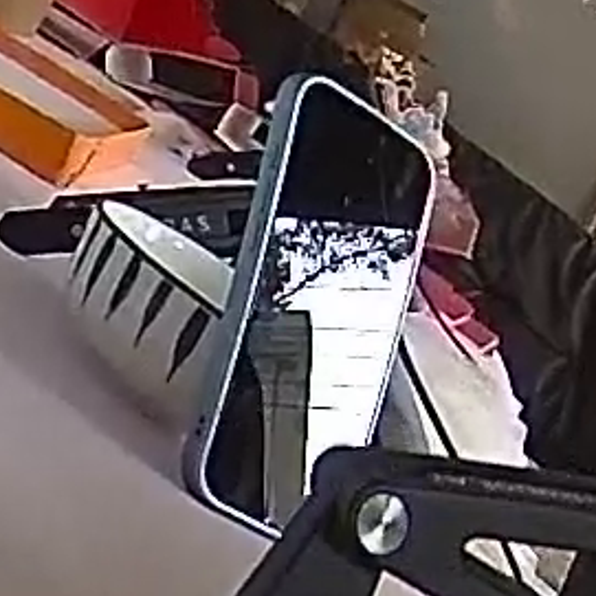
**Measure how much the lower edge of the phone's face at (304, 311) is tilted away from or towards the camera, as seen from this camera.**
7 deg away

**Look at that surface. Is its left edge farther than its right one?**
no

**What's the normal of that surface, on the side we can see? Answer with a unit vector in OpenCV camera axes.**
(0.66, 0.08, -0.75)

